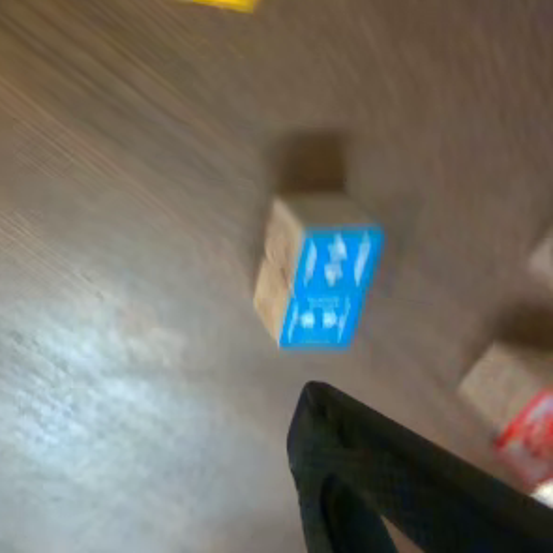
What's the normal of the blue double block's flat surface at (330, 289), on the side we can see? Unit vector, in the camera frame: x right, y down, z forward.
[0.35, 0.56, -0.75]
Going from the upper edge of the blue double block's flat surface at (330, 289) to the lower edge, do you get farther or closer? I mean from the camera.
farther
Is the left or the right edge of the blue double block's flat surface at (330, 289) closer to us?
the left edge
